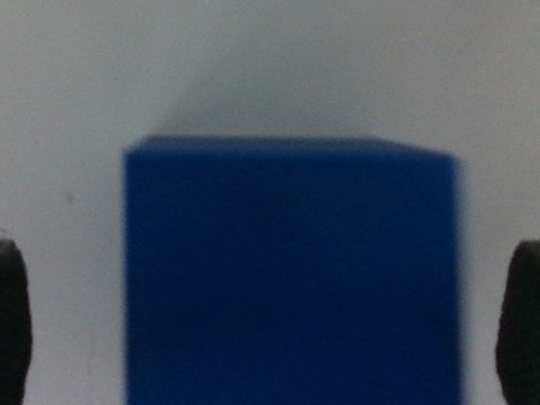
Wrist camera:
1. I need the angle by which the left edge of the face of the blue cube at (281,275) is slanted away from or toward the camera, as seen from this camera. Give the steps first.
Normal (right, down, forward): x=0.09, y=0.12, z=-0.99
Result: Toward by 6 deg.
